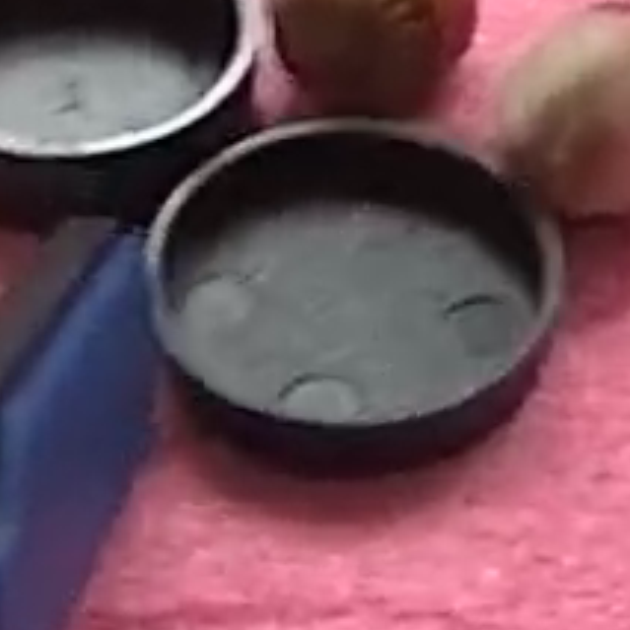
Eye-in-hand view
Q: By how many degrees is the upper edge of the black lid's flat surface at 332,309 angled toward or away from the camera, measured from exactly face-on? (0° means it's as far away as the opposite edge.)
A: 39° away from the camera
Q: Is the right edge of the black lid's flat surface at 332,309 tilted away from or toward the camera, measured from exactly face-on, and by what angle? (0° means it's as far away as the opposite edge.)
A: 0°
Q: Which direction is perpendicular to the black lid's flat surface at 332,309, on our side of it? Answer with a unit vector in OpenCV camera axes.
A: [0.00, -0.62, -0.78]
